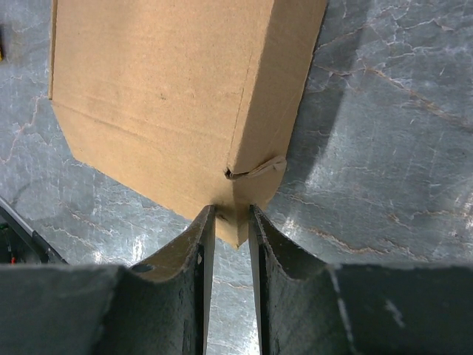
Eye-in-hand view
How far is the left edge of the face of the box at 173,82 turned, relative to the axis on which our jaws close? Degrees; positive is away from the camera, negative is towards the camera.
36

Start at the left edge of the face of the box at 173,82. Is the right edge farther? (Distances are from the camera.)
no

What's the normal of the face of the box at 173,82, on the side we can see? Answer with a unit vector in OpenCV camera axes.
(-0.57, 0.10, -0.81)

